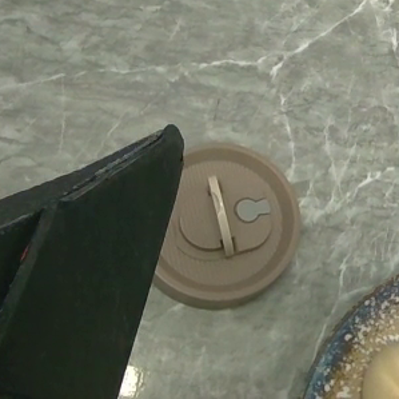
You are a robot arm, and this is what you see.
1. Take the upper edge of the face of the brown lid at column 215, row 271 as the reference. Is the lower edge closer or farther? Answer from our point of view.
closer
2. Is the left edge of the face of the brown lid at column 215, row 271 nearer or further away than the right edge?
nearer
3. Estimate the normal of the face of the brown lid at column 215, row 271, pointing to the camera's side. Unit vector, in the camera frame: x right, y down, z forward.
[0.21, -0.33, -0.92]
